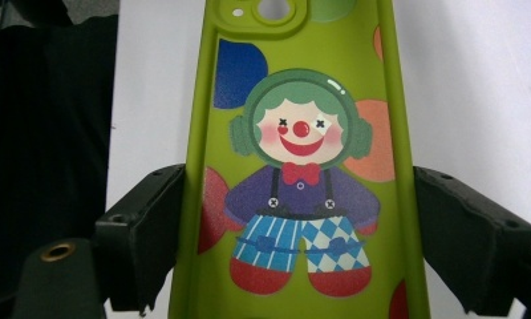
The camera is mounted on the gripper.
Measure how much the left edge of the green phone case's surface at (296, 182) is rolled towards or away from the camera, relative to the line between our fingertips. away from the camera by 1°
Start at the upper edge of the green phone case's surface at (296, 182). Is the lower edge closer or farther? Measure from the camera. closer
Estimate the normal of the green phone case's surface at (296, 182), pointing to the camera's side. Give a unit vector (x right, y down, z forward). (-0.02, -0.31, -0.95)
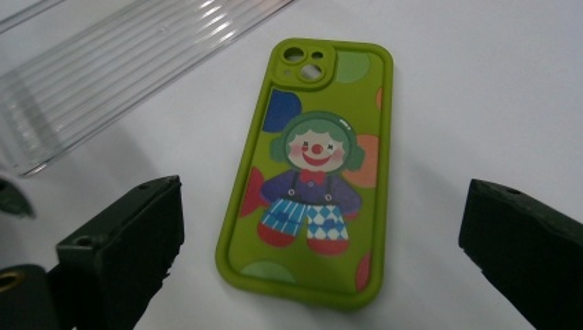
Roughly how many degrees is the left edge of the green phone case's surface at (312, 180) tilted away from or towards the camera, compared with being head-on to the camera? away from the camera by 1°
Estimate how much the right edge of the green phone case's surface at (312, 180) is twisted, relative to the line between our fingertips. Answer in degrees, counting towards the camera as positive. 5
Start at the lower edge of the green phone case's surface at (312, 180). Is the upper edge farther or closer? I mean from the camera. farther
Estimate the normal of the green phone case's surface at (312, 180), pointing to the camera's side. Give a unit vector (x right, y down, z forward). (-0.09, -0.43, -0.90)
